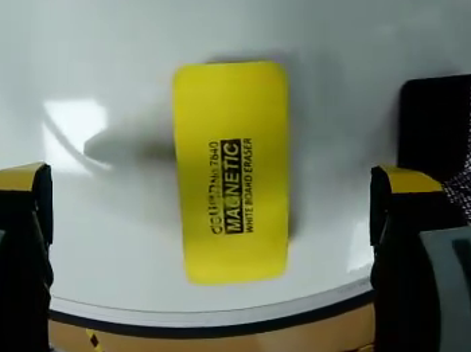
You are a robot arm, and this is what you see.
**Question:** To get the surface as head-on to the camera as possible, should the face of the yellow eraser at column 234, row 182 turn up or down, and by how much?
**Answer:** turn it 18 degrees up

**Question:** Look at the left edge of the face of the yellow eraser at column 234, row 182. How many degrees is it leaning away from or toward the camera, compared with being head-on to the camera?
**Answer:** 5 degrees toward

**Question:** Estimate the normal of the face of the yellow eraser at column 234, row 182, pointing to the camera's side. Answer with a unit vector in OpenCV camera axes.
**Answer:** (0.08, 0.29, -0.95)

